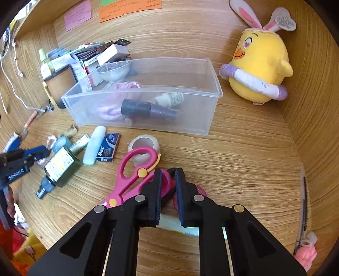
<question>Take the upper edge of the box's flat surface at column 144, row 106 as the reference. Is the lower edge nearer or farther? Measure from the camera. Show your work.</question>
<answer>Normal (right, down, forward): [-0.16, 0.79, -0.59]
Result: farther</answer>
